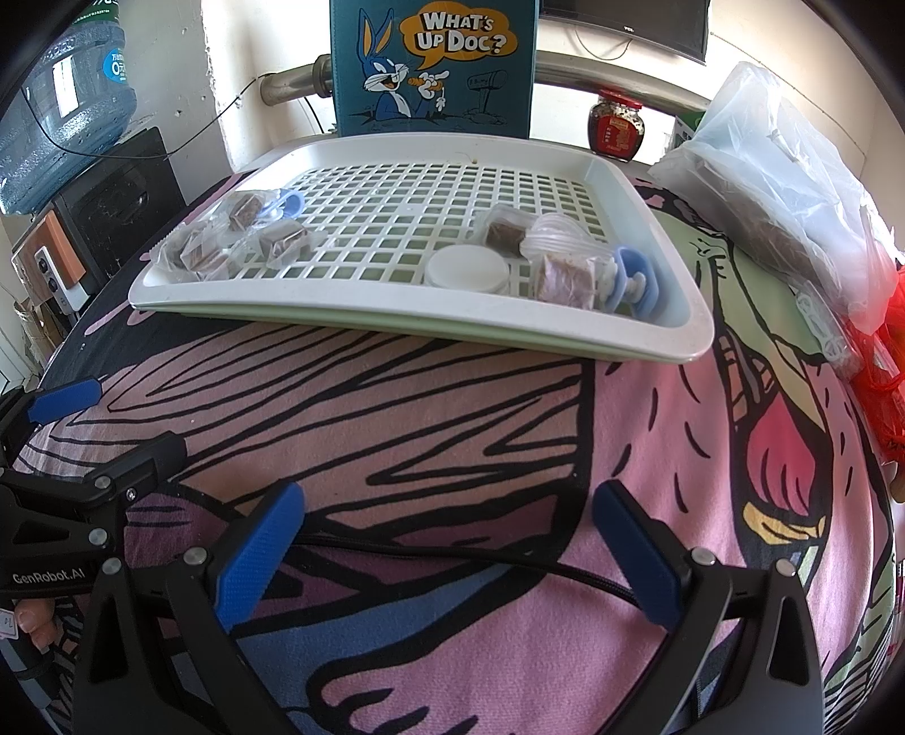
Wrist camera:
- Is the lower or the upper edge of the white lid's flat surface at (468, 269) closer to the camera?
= Lower.
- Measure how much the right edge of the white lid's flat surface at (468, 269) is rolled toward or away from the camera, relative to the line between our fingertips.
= 1 degree toward.
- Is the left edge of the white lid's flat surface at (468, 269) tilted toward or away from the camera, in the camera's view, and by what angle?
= 3 degrees toward.
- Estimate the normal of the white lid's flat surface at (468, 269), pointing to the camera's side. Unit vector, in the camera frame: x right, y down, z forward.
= x=0.00, y=-0.60, z=-0.80
